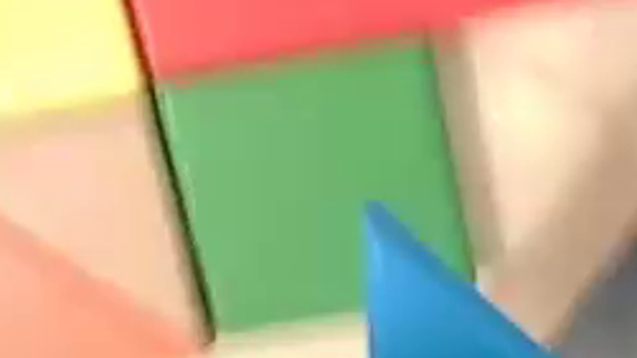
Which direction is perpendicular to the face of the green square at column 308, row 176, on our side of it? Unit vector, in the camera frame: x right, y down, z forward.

[-0.13, 0.19, -0.97]

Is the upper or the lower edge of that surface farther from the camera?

the lower edge

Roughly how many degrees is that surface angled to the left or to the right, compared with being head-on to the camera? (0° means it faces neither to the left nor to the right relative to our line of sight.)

8° to the left

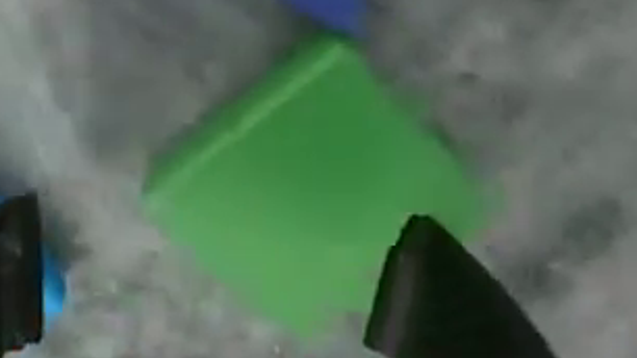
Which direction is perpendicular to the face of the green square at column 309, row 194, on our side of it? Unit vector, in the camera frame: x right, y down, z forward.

[0.21, 0.50, -0.84]

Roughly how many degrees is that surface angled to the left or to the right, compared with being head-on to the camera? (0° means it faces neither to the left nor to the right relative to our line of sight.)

13° to the right

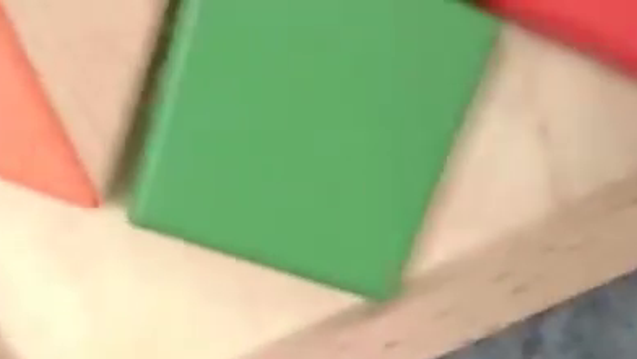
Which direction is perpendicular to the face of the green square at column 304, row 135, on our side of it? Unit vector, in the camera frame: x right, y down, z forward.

[0.19, 0.08, -0.98]

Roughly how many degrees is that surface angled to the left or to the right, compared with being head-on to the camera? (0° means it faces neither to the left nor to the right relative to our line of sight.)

10° to the right

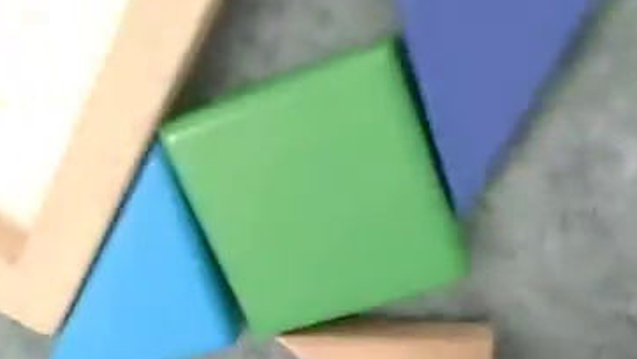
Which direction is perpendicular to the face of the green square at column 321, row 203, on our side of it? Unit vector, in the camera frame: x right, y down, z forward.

[-0.16, 0.27, -0.95]

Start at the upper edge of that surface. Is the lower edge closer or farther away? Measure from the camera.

farther away

